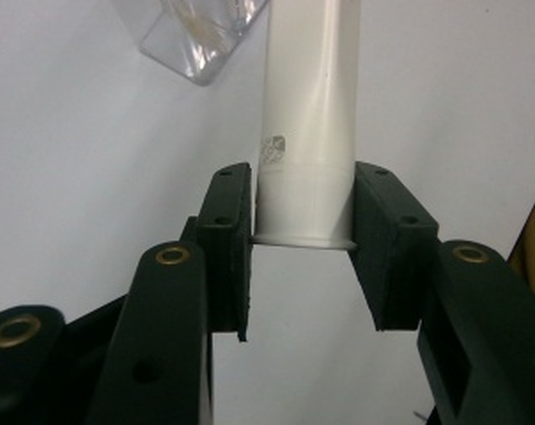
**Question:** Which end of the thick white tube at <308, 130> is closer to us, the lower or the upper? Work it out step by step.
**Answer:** Ends: upper <313, 0>; lower <303, 246>
Axis, lower to upper (right, down, forward): [0.05, -0.99, 0.11]
Result: The lower end

